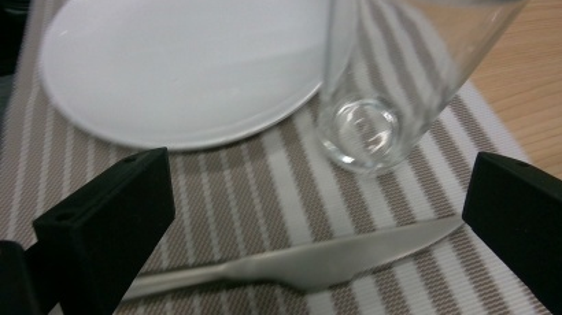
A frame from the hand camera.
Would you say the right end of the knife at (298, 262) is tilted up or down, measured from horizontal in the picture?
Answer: up
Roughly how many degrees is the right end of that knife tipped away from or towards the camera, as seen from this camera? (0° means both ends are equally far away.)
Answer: away from the camera by 5 degrees
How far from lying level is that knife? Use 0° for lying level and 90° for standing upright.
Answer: 0 degrees
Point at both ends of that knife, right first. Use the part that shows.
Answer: (467, 234) and (124, 290)
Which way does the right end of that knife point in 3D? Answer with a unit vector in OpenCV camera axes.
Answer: (0.99, -0.13, 0.06)
